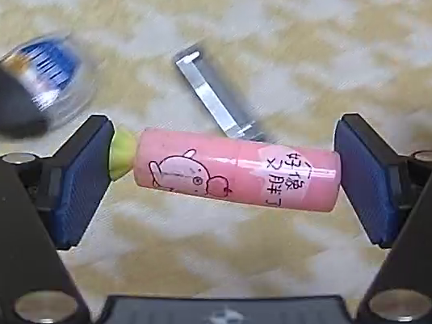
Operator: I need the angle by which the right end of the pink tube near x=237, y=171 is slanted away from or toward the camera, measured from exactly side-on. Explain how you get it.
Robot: Ends: right x=340, y=186; left x=135, y=153
Axis, left to right (right, down, forward): [0.98, 0.17, -0.09]
Result: toward the camera by 3°
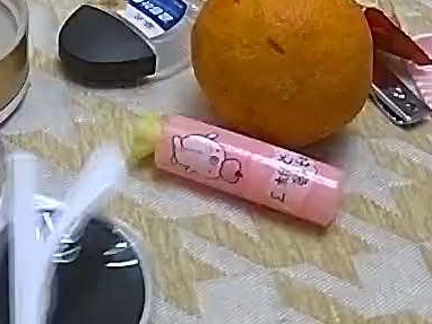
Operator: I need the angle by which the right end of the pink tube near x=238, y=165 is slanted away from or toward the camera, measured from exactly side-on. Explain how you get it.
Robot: Ends: right x=339, y=203; left x=135, y=129
Axis, left to right (right, down, forward): [0.93, 0.33, -0.16]
Result: toward the camera by 8°
